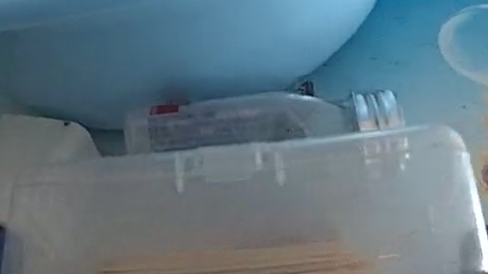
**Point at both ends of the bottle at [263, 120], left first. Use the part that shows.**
[124, 128] and [402, 110]

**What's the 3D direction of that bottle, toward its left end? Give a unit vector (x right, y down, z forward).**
(-1.00, 0.06, 0.04)

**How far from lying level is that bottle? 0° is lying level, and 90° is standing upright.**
5 degrees

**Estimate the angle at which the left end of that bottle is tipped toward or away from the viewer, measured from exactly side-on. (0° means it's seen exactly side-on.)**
0 degrees

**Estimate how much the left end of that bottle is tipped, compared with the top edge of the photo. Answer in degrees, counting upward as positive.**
-4

